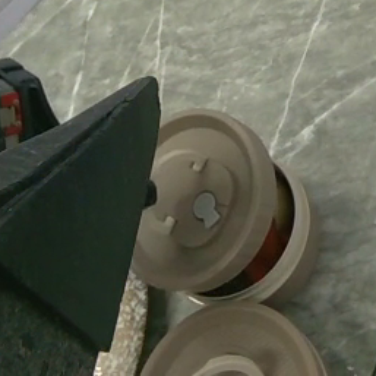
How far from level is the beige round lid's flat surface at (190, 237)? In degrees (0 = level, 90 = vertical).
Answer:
17 degrees
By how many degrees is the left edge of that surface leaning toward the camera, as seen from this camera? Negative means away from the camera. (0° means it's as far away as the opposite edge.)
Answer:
-29
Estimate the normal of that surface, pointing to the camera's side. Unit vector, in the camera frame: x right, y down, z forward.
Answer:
x=-0.49, y=-0.13, z=-0.86
